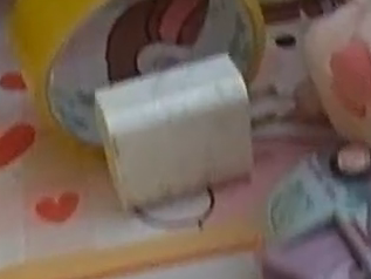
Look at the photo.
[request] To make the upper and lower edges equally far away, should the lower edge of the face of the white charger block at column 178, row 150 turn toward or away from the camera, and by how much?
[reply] turn it toward the camera by 36 deg
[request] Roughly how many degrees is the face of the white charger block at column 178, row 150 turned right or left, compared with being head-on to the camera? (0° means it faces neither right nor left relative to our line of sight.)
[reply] right by 21 deg
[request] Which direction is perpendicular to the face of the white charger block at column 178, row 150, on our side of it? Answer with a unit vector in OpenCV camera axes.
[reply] [0.30, 0.56, -0.77]
